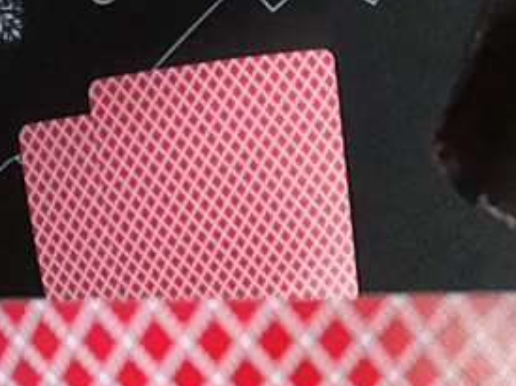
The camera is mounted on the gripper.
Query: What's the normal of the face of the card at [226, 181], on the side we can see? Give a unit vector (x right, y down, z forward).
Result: (0.02, 0.12, -0.99)
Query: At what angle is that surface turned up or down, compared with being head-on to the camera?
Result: 6 deg down
